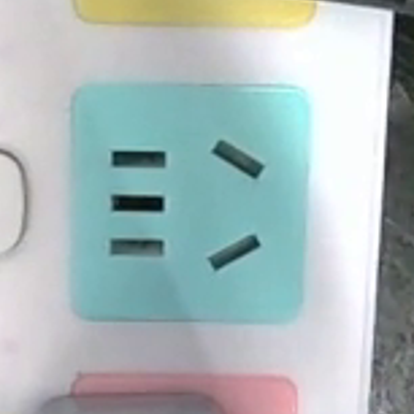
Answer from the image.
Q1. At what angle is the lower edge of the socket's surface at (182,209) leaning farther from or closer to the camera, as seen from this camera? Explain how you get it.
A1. Normal (right, down, forward): x=0.08, y=0.06, z=-0.99
Result: 4° farther.

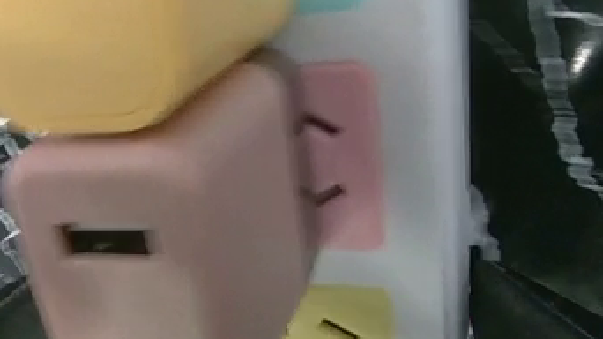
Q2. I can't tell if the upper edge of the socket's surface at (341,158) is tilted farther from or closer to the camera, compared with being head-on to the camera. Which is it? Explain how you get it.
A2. Normal (right, down, forward): x=-0.13, y=0.40, z=-0.91
Result: Closer.

